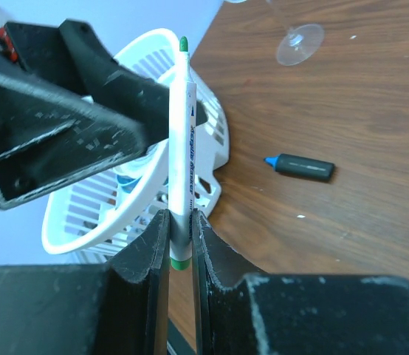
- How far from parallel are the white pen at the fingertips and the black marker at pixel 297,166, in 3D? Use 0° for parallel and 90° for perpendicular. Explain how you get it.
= Ends: upper 185,37; lower 178,269
Axis, lower to upper (right, down, forward): x=0.04, y=-0.99, z=-0.12
Other ends: right 333,173; left 264,159
Other axis, left to right: x=0.69, y=0.22, z=-0.69
Result: 84°.
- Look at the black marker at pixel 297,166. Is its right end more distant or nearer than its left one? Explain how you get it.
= Ends: right 333,173; left 264,159
Axis, left to right (right, down, forward): x=0.69, y=0.22, z=-0.69
Result: Nearer.
